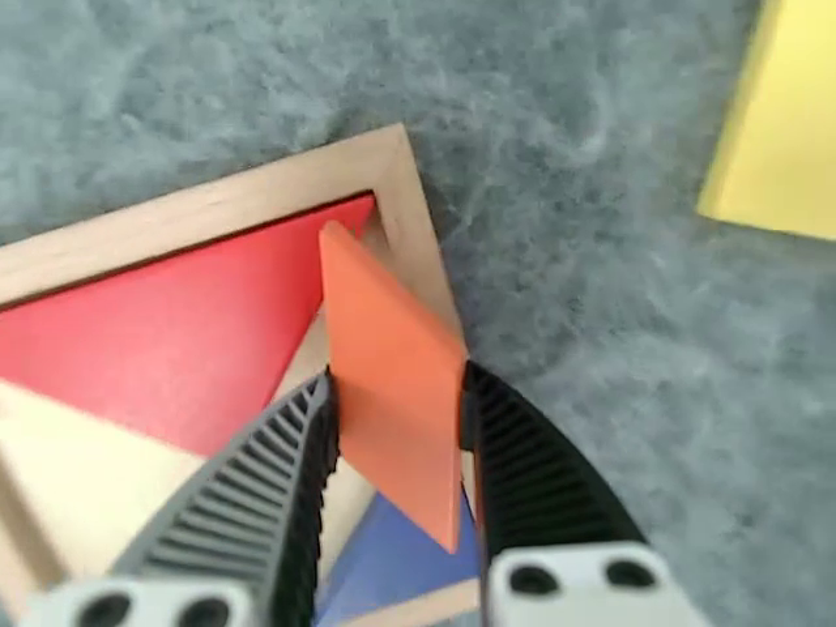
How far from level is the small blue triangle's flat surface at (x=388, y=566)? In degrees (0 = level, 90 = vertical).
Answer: 3°.
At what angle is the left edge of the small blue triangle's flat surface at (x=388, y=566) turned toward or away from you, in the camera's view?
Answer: 3° toward.
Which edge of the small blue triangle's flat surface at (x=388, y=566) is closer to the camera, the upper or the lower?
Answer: Upper.
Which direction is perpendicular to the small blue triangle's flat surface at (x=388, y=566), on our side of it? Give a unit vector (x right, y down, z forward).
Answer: [0.08, 0.27, -0.96]
